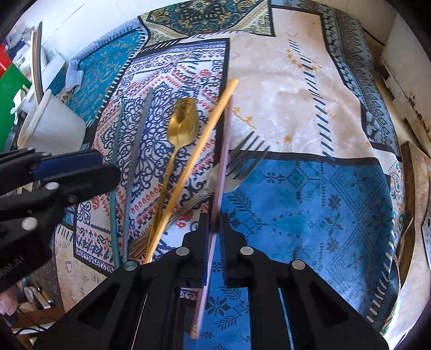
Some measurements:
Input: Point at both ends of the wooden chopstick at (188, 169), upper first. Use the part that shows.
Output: (236, 78) and (145, 263)
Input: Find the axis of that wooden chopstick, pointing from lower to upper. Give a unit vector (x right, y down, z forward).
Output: (0.41, -0.89, 0.17)
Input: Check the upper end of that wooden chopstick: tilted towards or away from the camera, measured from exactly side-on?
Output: Away.
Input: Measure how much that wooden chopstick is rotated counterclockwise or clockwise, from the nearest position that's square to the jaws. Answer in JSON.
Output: {"direction": "clockwise", "degrees": 27}
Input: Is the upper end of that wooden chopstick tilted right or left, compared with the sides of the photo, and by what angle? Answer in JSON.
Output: {"direction": "right", "degrees": 26}
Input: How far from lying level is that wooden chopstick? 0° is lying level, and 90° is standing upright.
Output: 1 deg.
